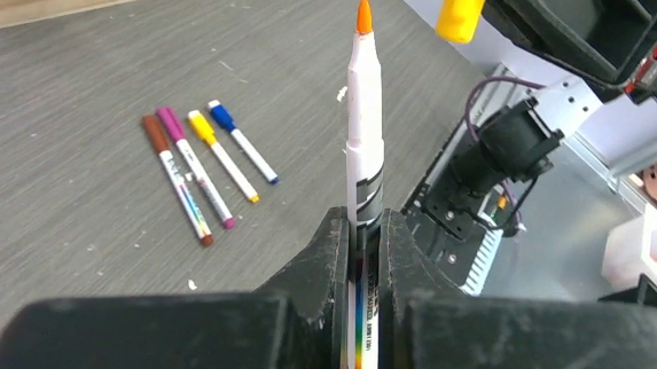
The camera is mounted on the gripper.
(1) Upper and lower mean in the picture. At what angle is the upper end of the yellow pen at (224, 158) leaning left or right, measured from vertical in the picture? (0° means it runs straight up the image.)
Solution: 36° left
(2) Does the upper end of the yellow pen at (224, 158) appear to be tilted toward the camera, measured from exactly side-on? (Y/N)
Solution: N
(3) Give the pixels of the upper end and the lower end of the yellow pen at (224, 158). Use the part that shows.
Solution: (190, 111) and (256, 202)
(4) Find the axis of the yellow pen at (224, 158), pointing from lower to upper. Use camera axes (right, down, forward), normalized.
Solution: x=-0.59, y=-0.80, z=0.10
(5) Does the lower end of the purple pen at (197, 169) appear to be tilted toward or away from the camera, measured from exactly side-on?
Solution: toward the camera
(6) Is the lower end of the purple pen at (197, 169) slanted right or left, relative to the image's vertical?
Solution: right
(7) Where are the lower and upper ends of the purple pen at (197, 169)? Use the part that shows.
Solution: (231, 227) and (161, 107)
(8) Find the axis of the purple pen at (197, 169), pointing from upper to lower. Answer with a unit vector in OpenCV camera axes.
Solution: x=0.53, y=0.83, z=-0.18
